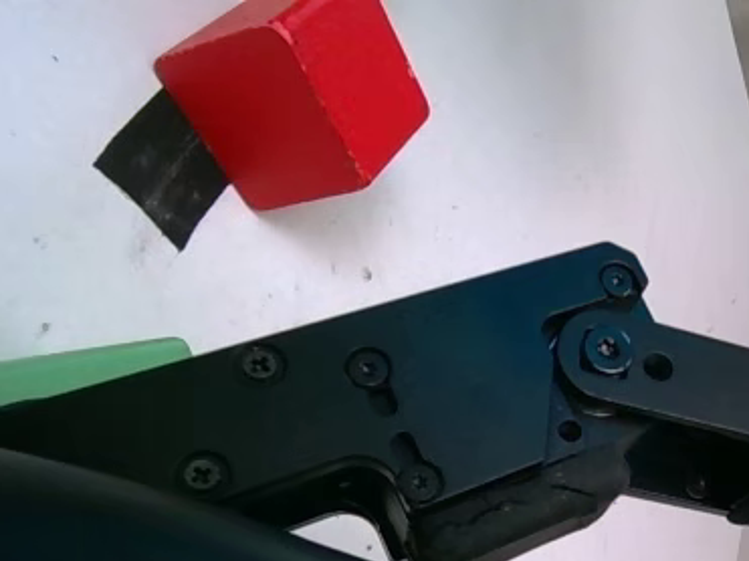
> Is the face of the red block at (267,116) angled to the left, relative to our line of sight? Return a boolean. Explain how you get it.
Normal (right, down, forward): x=-0.43, y=0.63, z=-0.65
Result: True
